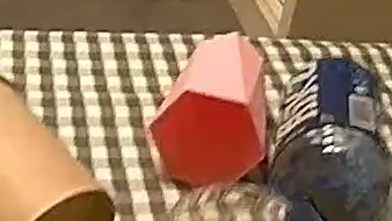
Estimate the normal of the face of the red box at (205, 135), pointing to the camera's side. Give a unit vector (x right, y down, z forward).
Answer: x=-0.17, y=0.43, z=-0.89
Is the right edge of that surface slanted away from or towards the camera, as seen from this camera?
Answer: towards
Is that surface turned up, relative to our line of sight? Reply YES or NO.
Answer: NO
